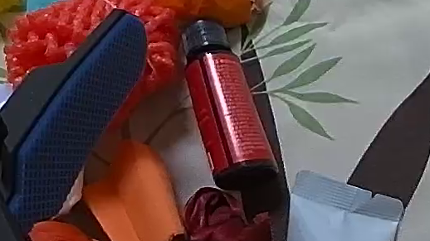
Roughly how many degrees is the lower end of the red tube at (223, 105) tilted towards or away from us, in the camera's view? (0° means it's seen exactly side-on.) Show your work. Ends: lower (251, 187); upper (199, 20)
Axis, upper to lower (right, down, forward): (0.23, 0.86, -0.45)
Result: Towards us by 29°.
